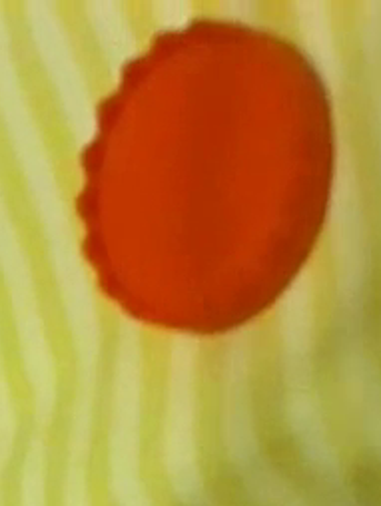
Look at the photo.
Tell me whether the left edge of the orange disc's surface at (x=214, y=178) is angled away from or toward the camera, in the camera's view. Away
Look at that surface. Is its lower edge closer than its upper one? Yes
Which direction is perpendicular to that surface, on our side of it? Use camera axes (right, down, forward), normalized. [-0.61, -0.11, -0.79]
